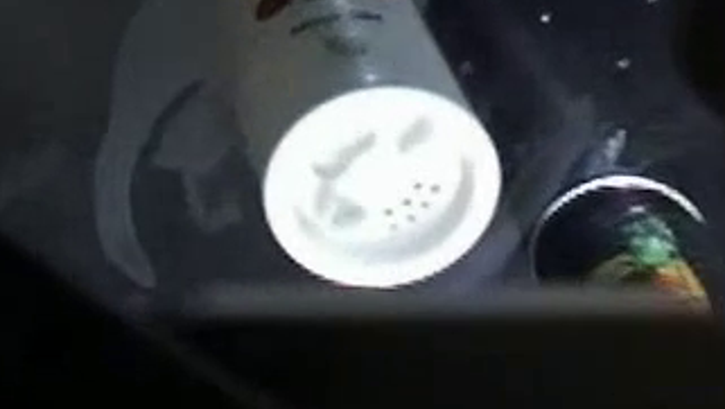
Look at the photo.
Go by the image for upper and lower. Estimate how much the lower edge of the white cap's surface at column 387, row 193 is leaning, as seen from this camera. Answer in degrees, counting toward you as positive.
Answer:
-35
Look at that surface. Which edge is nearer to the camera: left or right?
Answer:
Left
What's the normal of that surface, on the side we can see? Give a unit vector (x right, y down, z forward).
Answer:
x=0.15, y=0.57, z=-0.81
